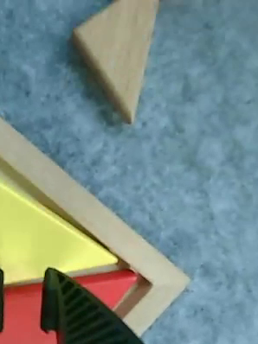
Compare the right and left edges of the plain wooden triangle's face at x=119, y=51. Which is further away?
right
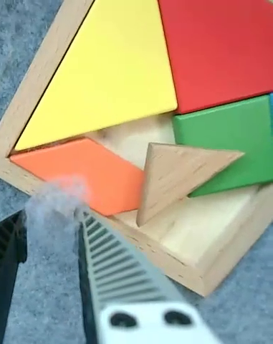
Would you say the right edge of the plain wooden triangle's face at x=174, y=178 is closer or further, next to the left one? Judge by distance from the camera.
further
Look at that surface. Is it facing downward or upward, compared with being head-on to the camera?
down
